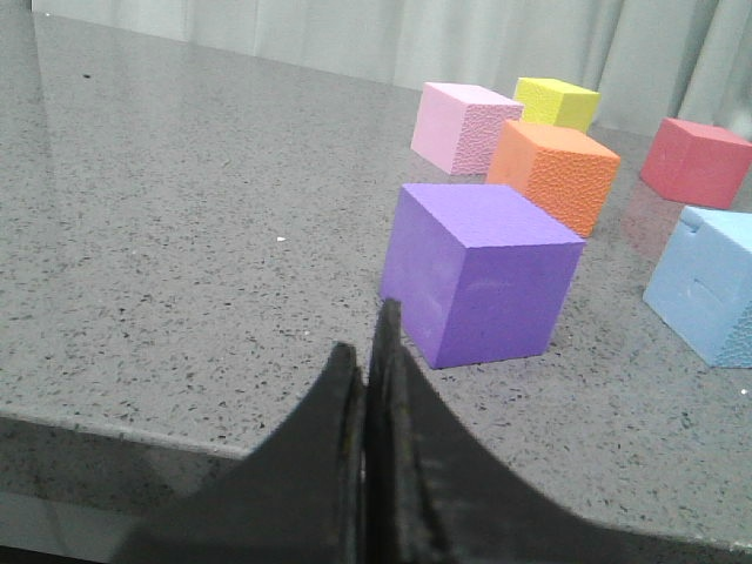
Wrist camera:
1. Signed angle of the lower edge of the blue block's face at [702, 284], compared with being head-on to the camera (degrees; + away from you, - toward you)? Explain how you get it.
Normal (right, down, forward): x=-0.97, y=-0.08, z=-0.22
Result: -6
